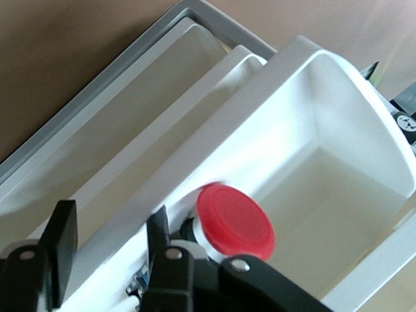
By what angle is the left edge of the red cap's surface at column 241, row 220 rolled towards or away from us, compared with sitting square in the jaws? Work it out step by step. Normal (right, down, forward): x=0.40, y=-0.63, z=-0.67
Line between the fingertips: x=0.98, y=-0.04, z=0.18
Result: 17° towards us
